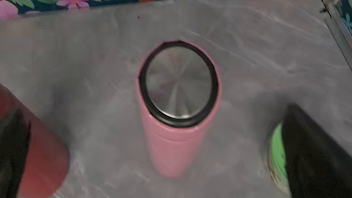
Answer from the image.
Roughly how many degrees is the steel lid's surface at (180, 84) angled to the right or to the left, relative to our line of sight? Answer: 4 degrees right
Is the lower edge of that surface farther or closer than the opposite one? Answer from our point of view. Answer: Closer
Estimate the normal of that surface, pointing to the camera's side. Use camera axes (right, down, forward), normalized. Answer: [0.06, -0.28, -0.96]
